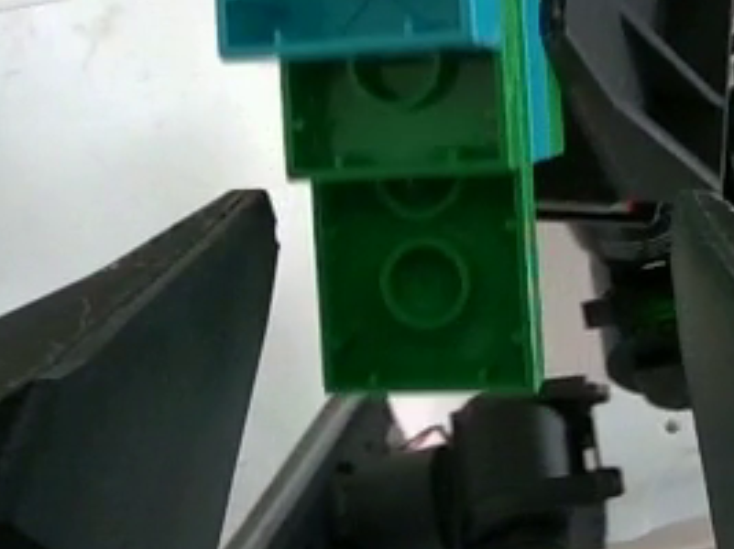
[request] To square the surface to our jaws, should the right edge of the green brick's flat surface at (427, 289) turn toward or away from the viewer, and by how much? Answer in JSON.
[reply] {"turn": "away", "degrees": 8}
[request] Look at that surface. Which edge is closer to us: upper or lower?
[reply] the upper edge
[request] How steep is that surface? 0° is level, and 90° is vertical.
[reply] 87°
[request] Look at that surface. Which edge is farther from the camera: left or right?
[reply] the left edge
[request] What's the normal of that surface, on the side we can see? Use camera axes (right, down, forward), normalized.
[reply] x=-0.28, y=0.17, z=-0.94
